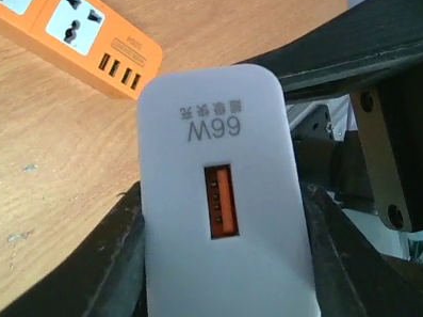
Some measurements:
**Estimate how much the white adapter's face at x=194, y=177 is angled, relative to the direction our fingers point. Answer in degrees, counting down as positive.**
-42

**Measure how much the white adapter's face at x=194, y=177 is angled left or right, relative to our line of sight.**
2° left

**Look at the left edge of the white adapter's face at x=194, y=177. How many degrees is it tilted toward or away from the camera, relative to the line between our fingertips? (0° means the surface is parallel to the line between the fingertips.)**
3° toward the camera

